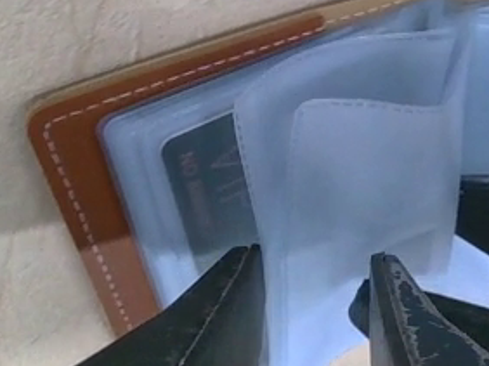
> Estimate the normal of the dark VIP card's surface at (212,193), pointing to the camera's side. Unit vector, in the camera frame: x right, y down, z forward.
x=0.36, y=0.56, z=-0.75
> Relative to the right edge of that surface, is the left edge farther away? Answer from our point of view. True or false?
false
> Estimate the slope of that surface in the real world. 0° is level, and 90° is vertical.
4°
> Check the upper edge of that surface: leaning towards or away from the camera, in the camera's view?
towards the camera
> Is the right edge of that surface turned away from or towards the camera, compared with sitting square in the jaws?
away from the camera
